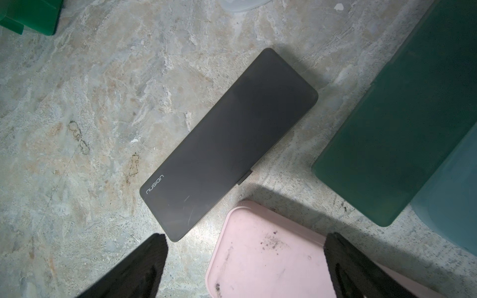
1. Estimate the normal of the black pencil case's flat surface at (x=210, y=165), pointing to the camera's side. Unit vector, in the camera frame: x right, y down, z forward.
[-0.20, -0.05, -0.98]
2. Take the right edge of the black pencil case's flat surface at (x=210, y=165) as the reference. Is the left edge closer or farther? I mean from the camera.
farther
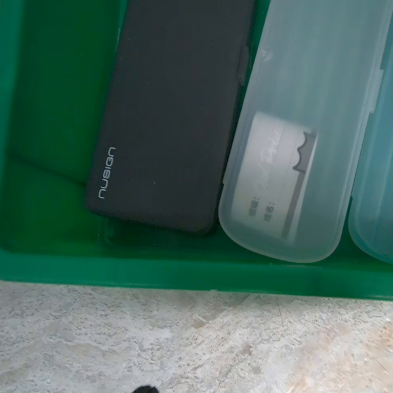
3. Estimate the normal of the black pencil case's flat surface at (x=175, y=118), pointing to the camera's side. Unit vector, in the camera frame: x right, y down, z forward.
[-0.24, -0.21, -0.95]
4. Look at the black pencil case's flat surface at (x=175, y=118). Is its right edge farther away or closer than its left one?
closer
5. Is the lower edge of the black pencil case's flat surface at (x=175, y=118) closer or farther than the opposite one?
closer
